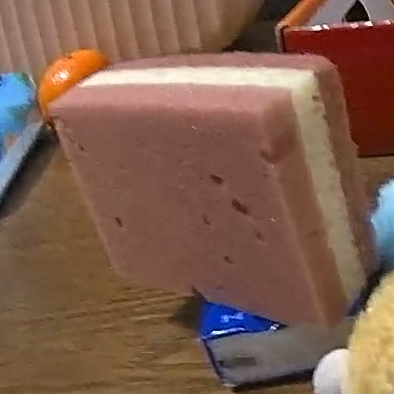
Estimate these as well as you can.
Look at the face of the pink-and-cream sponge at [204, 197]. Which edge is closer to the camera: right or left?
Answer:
Right.
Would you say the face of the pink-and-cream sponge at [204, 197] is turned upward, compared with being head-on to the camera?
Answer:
No.
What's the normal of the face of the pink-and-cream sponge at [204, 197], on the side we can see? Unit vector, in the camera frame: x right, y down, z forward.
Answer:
[-0.62, 0.55, -0.55]
